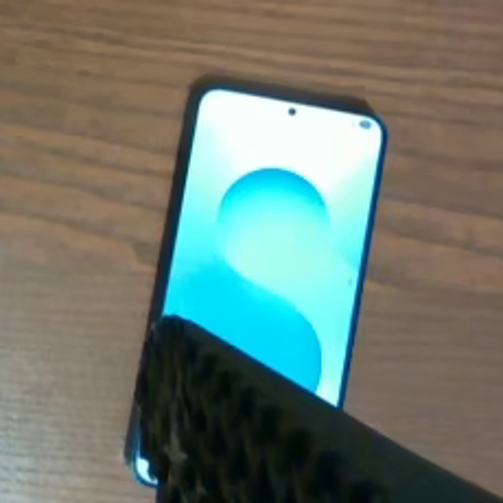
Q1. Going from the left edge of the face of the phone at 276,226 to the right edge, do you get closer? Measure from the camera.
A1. no

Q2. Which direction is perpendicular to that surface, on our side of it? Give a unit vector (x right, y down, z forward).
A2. [0.44, 0.13, -0.89]

